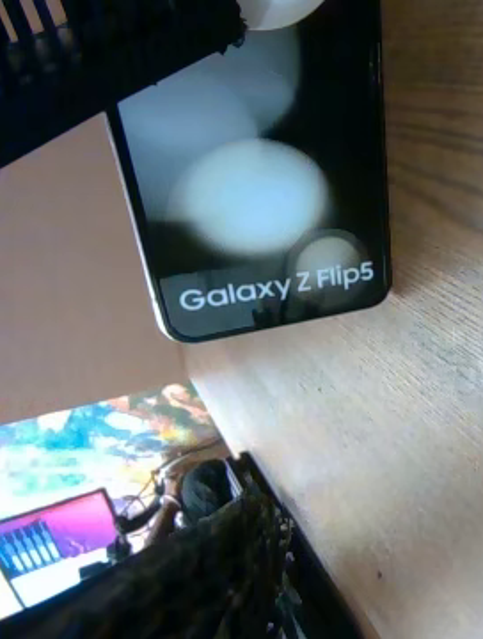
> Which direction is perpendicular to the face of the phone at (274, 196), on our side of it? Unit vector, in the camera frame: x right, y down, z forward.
x=0.02, y=0.44, z=-0.90
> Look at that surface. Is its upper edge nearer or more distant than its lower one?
nearer
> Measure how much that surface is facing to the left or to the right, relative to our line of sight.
to the right by 3°
